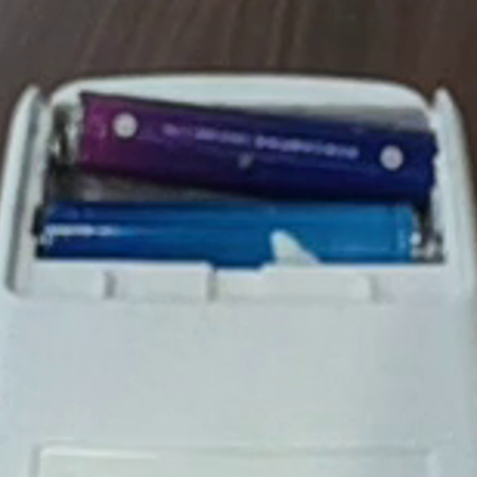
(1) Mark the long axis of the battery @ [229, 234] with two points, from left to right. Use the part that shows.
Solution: [38, 230] and [419, 236]
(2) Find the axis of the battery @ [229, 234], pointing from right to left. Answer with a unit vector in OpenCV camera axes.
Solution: (-1.00, -0.02, -0.03)
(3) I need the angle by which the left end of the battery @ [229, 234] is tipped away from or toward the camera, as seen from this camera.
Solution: 1 degree toward the camera
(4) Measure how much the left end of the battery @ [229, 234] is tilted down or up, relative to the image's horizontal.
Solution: 1 degree up
